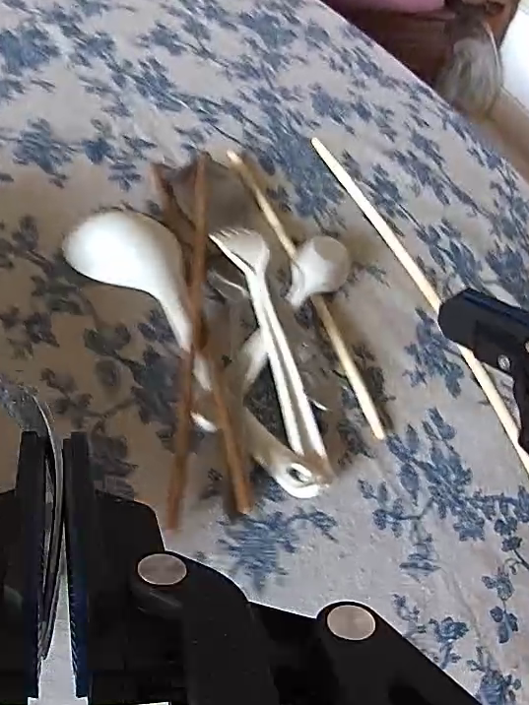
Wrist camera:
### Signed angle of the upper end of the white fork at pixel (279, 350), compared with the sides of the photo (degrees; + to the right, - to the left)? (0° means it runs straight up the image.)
-16

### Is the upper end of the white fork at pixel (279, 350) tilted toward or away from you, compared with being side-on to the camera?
Away from me.

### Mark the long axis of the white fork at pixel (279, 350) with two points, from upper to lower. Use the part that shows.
(238, 222) and (313, 480)

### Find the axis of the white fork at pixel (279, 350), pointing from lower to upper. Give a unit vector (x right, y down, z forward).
(-0.27, -0.91, 0.32)

